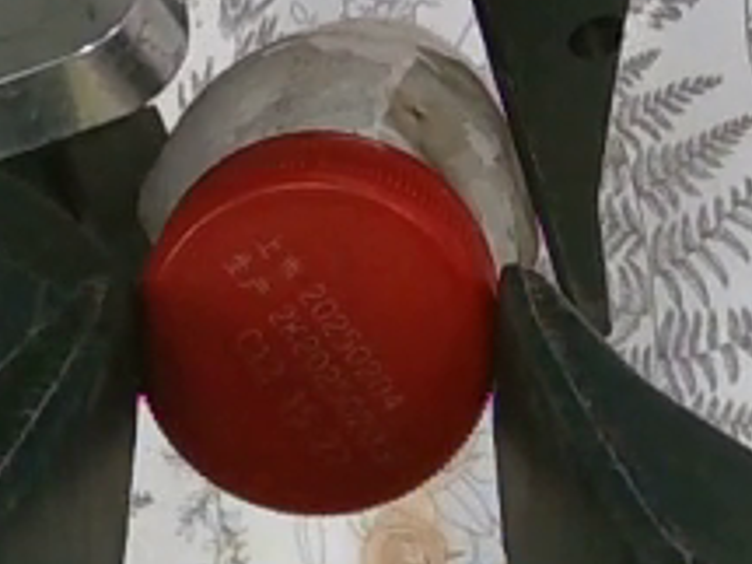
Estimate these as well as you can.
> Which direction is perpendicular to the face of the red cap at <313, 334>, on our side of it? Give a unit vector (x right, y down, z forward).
x=-0.04, y=0.33, z=-0.94
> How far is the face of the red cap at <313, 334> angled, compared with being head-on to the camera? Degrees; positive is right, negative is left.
-5
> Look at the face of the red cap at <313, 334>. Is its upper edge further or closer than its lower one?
closer
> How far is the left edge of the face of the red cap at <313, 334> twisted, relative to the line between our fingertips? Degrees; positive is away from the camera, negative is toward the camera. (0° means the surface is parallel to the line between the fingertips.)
4
